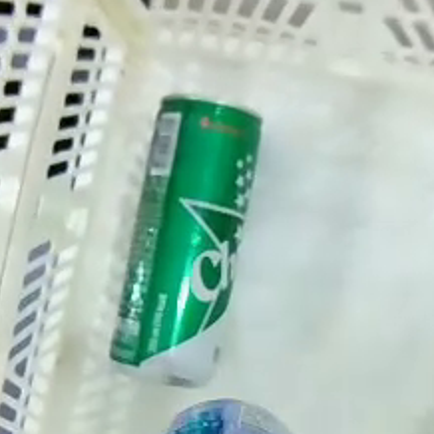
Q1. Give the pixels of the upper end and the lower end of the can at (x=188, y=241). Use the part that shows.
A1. (x=218, y=102) and (x=160, y=381)

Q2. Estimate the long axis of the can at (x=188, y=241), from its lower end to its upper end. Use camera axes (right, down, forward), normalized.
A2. x=0.20, y=-0.97, z=0.12

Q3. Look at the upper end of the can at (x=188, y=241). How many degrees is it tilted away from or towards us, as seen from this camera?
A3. Away from us by 5 degrees.

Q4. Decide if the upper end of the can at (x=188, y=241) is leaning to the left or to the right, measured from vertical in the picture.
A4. To the right.

